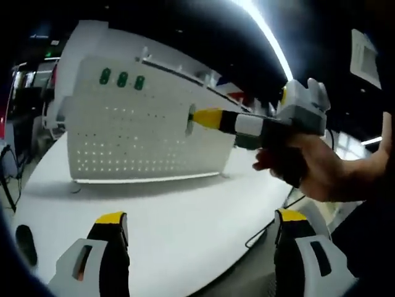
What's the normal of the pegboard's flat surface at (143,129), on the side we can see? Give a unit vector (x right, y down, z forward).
[0.61, 0.34, -0.71]

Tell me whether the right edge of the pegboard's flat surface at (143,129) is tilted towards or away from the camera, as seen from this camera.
away from the camera

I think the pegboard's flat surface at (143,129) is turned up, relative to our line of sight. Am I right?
no

